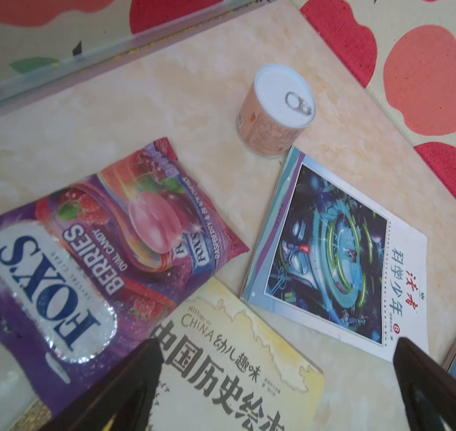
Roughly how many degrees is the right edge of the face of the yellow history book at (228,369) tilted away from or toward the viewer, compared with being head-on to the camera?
16° away from the viewer.
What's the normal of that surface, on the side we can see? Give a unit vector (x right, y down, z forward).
x=0.26, y=-0.32, z=-0.91
